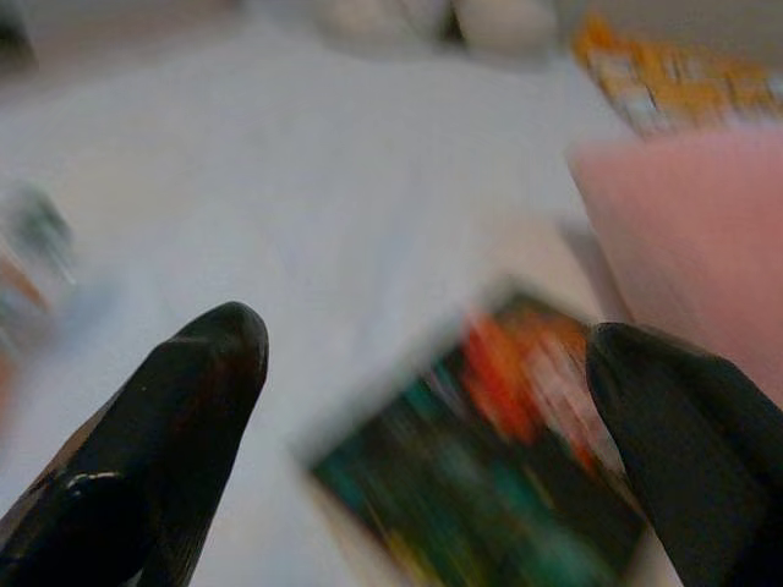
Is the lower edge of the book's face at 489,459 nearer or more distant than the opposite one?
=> Nearer
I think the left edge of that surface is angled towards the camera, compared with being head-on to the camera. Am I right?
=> Yep
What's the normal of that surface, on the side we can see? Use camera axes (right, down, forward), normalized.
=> x=0.11, y=-0.79, z=-0.60
